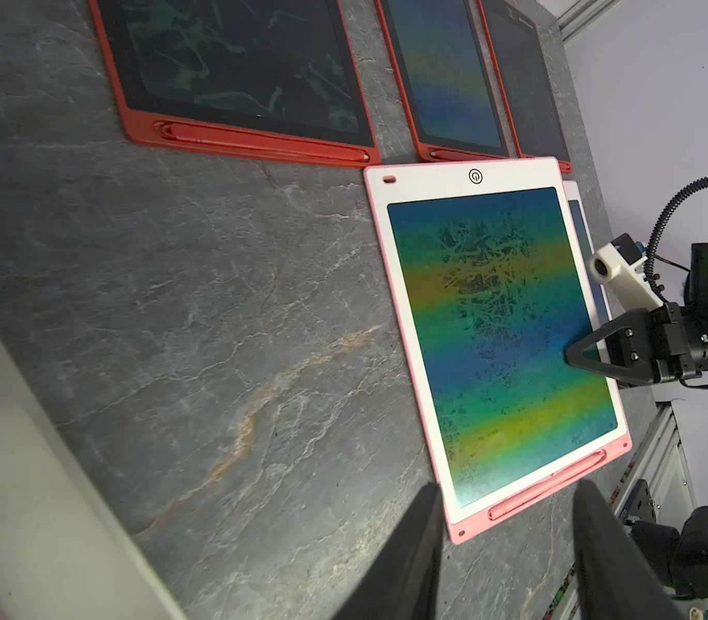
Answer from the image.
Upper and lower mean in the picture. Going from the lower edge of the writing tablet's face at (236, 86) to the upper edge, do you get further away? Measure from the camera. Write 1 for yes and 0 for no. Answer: 1
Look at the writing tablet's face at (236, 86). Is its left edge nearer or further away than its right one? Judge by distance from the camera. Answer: Nearer
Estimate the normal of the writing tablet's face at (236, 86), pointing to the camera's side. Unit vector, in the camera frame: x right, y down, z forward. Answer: (0.43, -0.18, -0.88)
